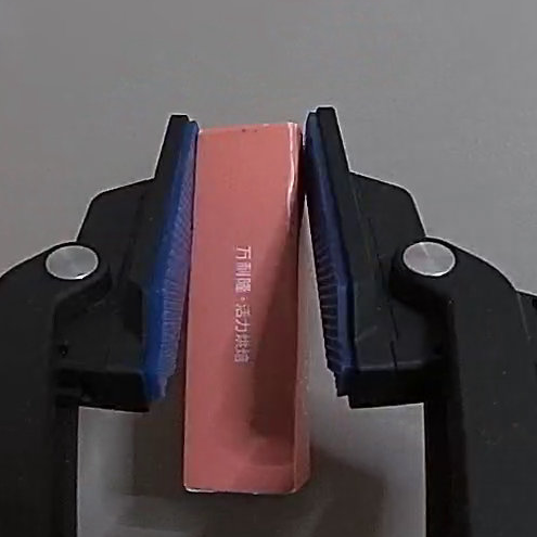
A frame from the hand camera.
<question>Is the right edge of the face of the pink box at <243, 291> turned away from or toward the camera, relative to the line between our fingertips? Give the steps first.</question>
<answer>Normal (right, down, forward): [-0.16, -0.18, -0.97]
Line between the fingertips: [1.00, 0.00, 0.03]
Result: Toward</answer>
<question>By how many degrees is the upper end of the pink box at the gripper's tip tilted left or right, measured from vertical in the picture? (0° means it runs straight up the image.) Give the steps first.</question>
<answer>Ends: upper <241, 123>; lower <244, 495>
Result: 0°</answer>
